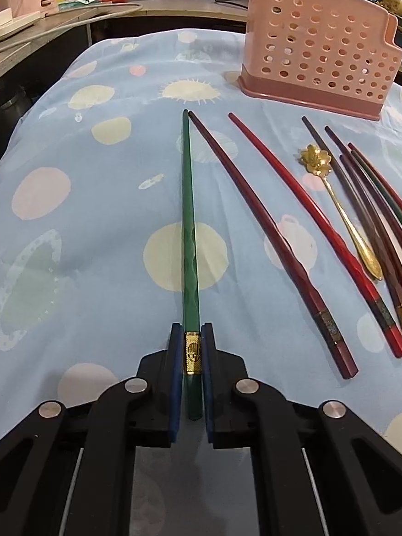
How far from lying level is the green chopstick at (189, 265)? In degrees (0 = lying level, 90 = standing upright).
3°.
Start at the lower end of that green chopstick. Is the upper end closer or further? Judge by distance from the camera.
Further.
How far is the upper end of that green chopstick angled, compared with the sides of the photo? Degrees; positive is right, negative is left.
-2
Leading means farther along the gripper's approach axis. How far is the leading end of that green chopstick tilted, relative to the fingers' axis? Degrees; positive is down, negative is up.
-41
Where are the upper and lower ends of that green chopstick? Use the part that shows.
(185, 110) and (194, 420)
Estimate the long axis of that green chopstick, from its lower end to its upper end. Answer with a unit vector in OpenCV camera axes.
(-0.04, -0.85, 0.53)
